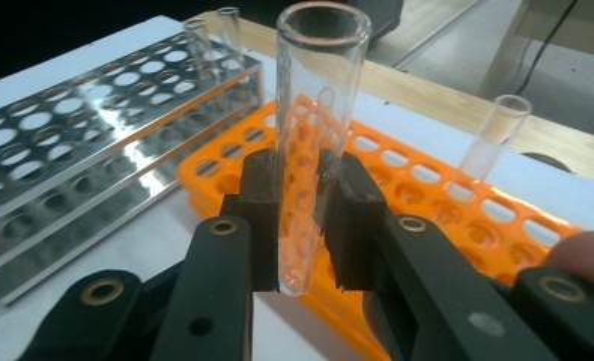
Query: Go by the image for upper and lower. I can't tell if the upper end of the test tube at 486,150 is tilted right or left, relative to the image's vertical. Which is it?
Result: right
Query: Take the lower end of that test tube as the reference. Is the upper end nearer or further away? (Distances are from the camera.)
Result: nearer
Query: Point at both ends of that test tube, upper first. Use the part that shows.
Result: 518,96 and 457,199
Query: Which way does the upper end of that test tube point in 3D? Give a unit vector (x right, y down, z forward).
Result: [-0.10, -0.56, -0.82]
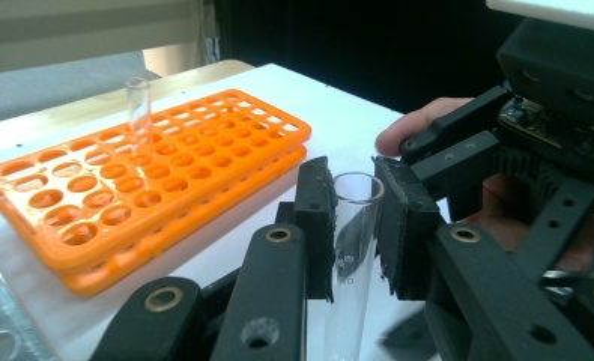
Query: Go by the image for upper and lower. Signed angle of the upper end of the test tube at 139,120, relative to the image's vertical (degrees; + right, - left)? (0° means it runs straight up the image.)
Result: -3
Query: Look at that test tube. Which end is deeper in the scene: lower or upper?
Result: lower
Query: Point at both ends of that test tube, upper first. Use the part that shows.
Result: 137,77 and 141,161
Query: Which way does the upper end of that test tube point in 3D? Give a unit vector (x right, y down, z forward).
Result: [0.30, -0.60, -0.74]
